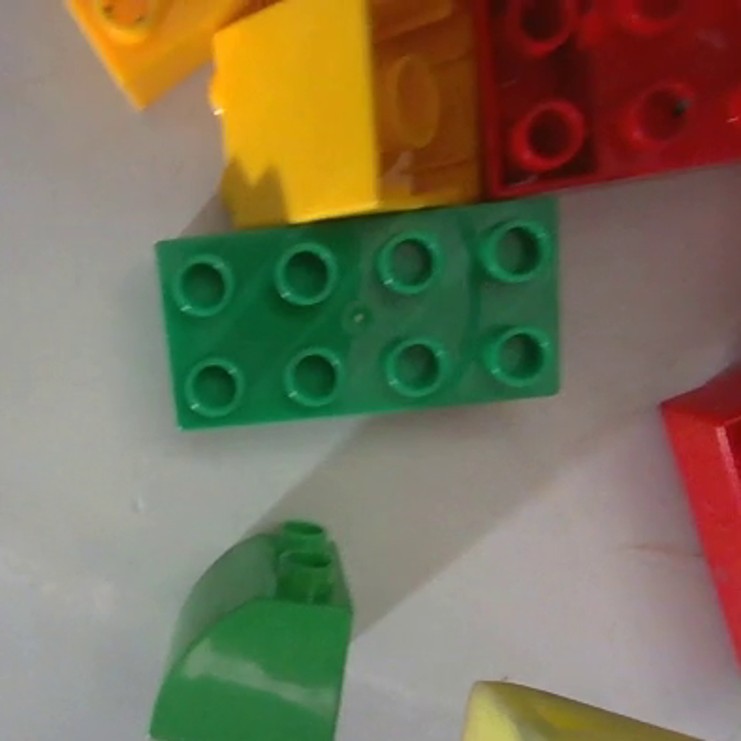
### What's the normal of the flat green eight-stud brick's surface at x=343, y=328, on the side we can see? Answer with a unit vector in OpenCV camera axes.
x=0.12, y=0.12, z=-0.98

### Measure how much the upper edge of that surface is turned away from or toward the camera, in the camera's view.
4 degrees toward the camera

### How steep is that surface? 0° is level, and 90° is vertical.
1 degree

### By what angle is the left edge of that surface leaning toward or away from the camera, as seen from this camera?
5 degrees toward the camera

